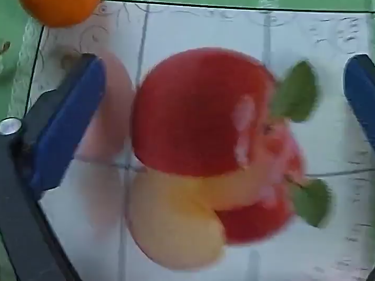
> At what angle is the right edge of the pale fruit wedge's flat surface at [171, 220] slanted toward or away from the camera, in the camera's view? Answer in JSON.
{"direction": "toward", "degrees": 7}
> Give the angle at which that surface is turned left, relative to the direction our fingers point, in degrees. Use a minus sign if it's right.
-1
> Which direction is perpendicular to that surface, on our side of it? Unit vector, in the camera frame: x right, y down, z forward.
x=-0.07, y=0.03, z=-1.00
